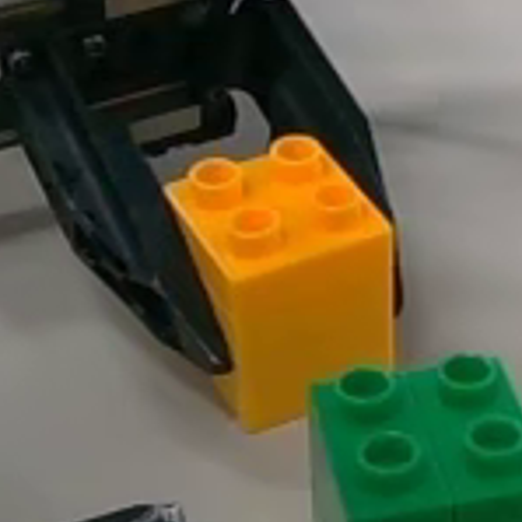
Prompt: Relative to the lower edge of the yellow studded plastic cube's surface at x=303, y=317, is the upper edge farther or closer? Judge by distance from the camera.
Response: closer

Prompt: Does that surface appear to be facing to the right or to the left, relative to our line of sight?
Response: right

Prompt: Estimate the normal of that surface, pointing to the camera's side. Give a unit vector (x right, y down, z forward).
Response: [0.32, 0.53, -0.79]

